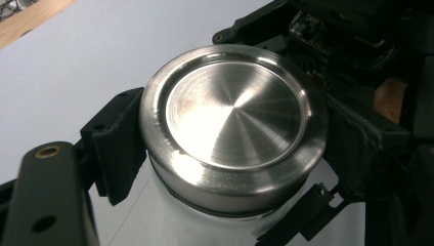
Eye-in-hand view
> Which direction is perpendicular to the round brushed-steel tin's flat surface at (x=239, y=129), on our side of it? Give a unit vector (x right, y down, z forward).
[0.02, -0.52, -0.86]
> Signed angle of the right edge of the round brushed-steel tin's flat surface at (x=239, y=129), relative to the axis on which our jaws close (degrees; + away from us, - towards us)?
1
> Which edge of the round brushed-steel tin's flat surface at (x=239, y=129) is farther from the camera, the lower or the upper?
upper
